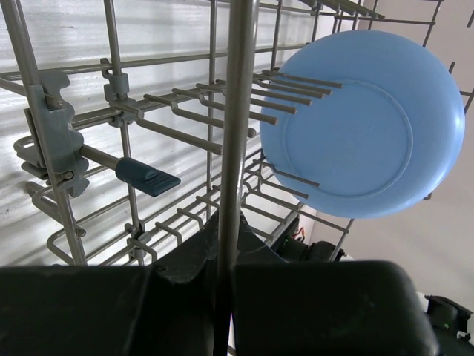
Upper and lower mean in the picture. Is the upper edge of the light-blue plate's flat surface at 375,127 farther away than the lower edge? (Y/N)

N

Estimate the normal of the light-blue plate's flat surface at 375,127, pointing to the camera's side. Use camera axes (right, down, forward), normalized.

[-0.39, 0.33, -0.86]

